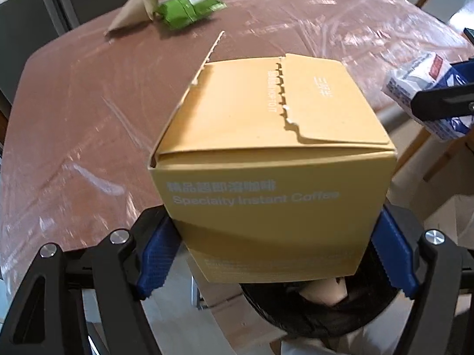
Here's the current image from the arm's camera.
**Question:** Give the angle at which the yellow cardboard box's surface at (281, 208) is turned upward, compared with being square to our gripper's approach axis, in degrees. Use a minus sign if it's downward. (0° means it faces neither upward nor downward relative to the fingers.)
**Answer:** -17

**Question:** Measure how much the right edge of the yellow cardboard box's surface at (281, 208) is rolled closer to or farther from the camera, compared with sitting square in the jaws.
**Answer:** 2° farther

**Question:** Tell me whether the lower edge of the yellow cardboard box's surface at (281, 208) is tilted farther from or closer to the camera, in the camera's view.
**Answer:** Farther

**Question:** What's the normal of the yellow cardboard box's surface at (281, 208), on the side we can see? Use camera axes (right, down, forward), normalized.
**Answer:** (-0.07, 0.70, -0.71)

